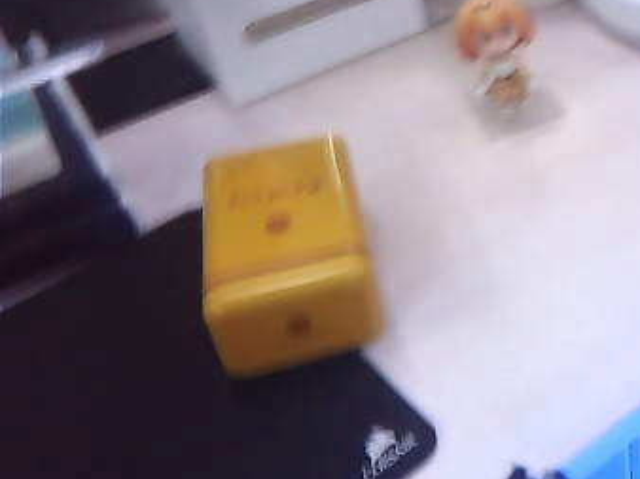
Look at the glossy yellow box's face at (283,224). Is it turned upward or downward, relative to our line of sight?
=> Up.
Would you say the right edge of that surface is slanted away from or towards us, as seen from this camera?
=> Towards.
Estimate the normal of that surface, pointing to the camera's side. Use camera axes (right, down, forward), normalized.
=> x=-0.21, y=-0.73, z=-0.65
